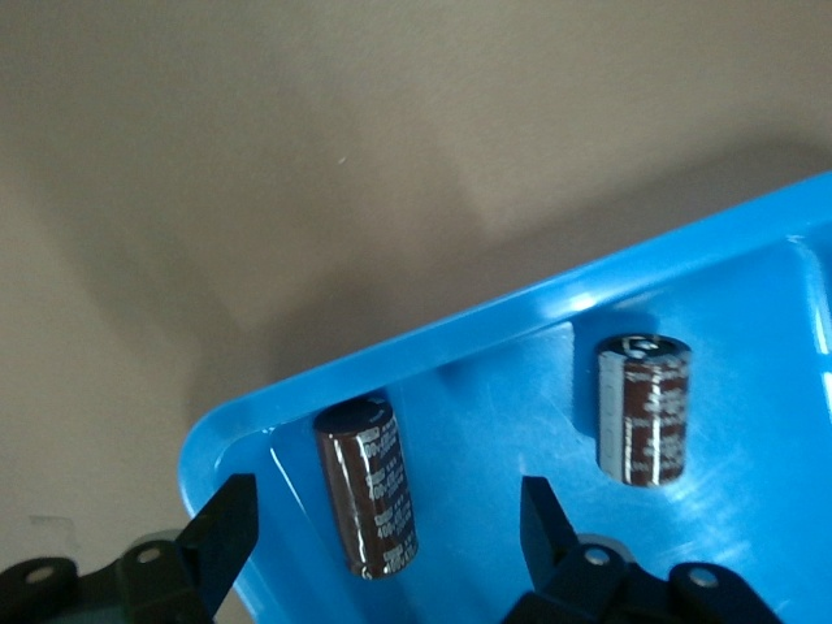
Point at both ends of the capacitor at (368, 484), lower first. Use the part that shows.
(386, 575) and (350, 400)
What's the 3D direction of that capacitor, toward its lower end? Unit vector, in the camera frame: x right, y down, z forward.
x=0.15, y=0.95, z=0.27
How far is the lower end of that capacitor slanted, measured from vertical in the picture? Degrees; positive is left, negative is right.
-12
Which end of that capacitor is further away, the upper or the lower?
the lower end
